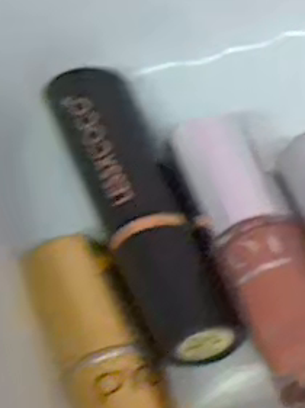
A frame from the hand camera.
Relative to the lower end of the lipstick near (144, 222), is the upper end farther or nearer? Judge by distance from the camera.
Farther.

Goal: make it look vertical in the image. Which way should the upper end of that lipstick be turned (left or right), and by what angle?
Turn it right by 23°.

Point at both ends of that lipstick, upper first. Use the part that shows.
(78, 68) and (205, 363)

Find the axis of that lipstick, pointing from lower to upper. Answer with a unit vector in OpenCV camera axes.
(-0.26, -0.78, 0.56)

